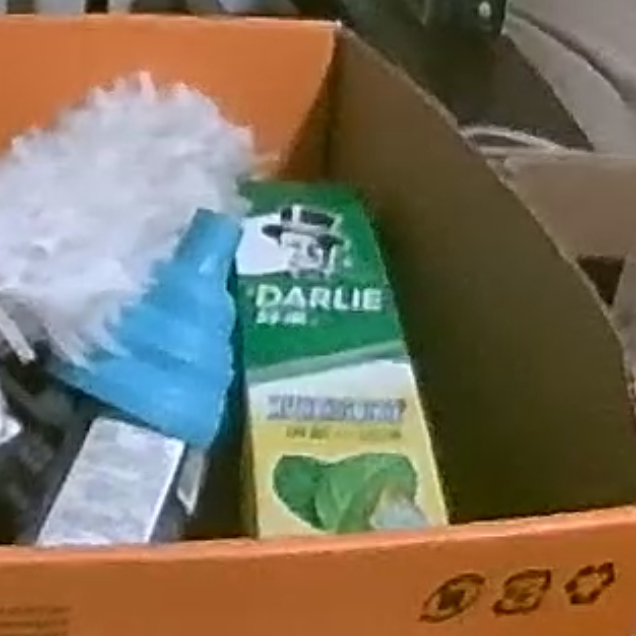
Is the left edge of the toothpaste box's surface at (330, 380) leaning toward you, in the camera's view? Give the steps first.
Normal (right, down, forward): x=0.13, y=-0.83, z=-0.55
Result: Yes.
